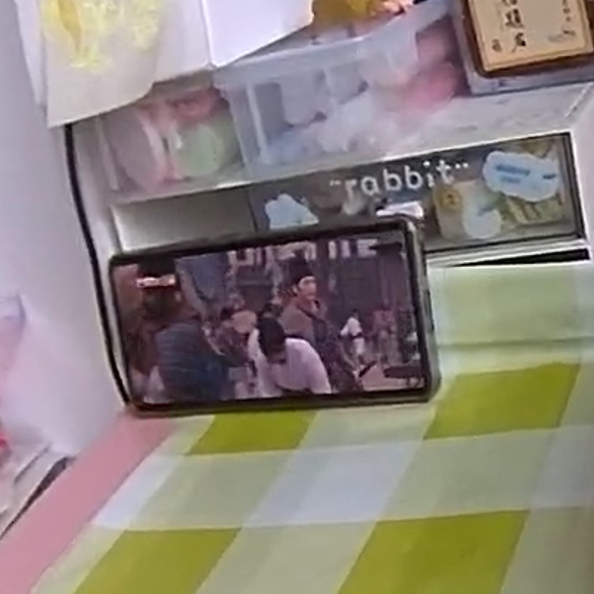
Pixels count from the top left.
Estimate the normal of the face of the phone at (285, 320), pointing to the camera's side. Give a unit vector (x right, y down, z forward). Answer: x=-0.48, y=0.16, z=-0.86
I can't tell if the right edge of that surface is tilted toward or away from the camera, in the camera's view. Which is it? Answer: Toward
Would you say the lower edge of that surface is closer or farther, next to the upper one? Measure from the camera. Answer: Farther
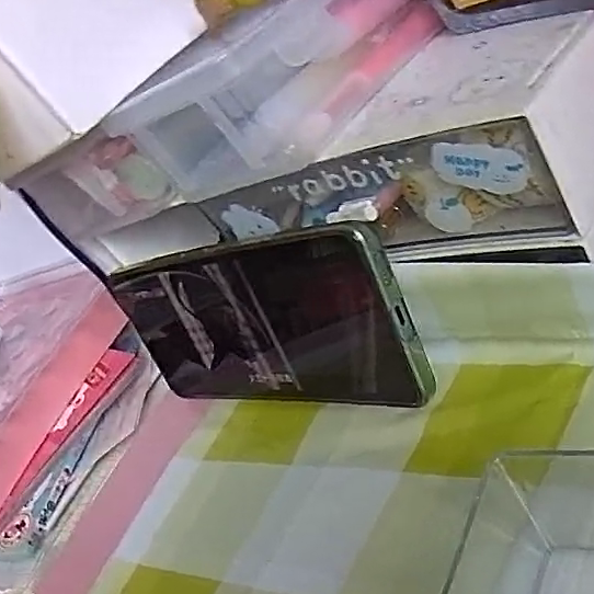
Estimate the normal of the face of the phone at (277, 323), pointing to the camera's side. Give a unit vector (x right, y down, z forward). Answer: x=-0.62, y=0.49, z=-0.61
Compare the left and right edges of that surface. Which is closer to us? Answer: Right
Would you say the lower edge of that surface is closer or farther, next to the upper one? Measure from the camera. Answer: Farther
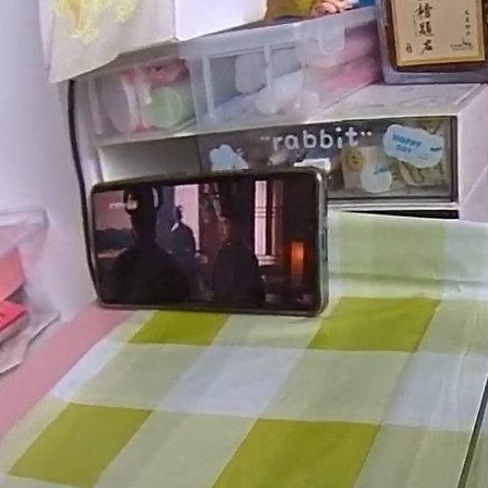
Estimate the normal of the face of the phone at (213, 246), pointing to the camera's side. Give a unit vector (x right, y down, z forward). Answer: x=-0.52, y=0.15, z=-0.84
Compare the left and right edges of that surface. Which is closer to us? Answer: Right
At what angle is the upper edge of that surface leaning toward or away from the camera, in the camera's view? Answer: 11° toward
